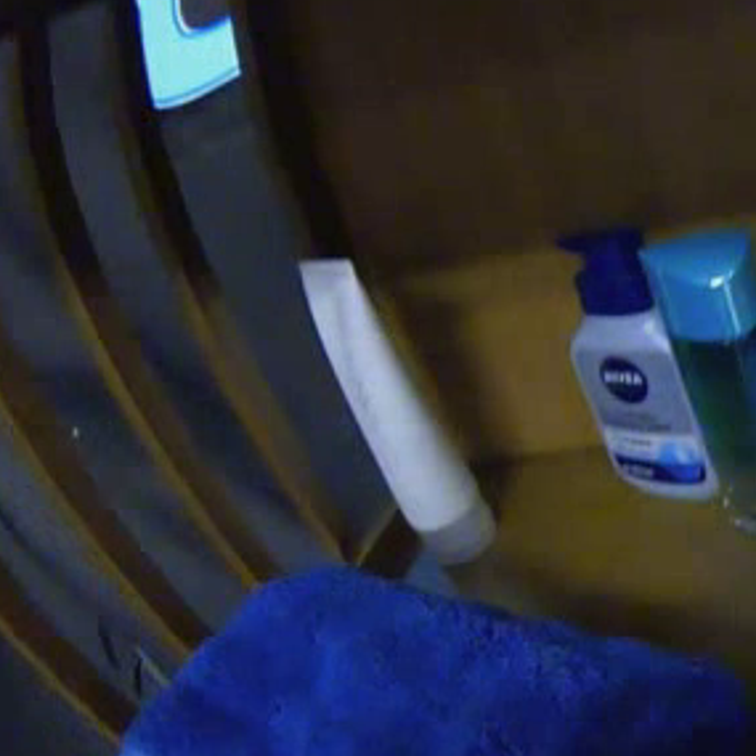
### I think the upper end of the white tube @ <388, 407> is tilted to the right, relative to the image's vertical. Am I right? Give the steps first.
Ends: upper <318, 254>; lower <475, 557>
Result: No.

